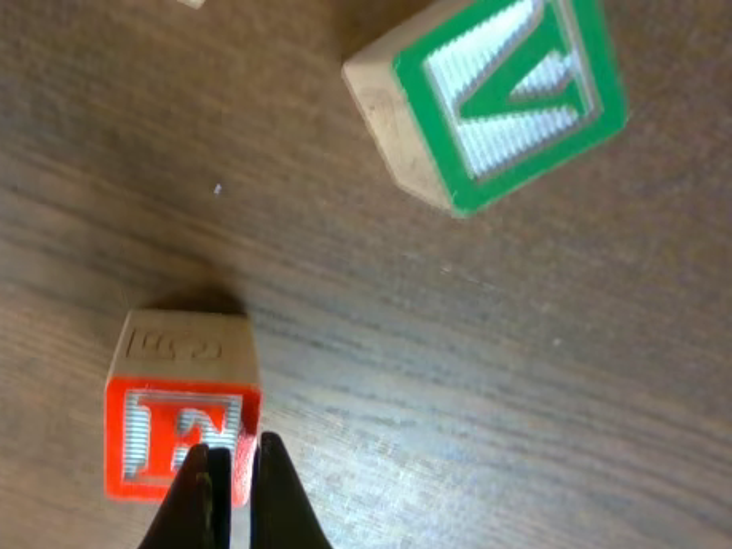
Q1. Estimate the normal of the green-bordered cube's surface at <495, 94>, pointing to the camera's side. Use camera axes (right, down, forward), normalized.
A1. (0.27, 0.35, -0.90)

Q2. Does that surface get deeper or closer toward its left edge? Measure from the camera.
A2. Closer.

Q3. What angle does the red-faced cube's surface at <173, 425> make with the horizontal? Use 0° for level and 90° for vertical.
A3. 6 degrees.

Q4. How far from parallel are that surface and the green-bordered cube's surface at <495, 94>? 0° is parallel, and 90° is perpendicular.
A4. 6 degrees.

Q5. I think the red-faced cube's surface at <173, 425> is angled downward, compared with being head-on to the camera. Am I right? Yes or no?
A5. Yes.

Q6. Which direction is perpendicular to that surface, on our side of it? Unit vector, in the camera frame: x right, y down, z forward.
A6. (0.26, 0.25, -0.93)

